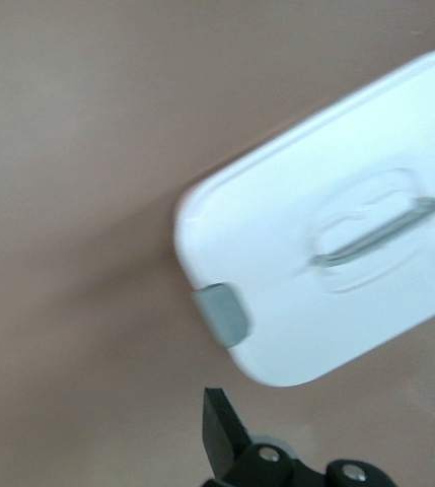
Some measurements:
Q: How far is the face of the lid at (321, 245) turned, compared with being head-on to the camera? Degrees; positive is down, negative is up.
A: 15
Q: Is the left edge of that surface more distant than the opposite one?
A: no
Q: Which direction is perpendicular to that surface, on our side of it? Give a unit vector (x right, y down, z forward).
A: x=0.29, y=0.22, z=-0.93
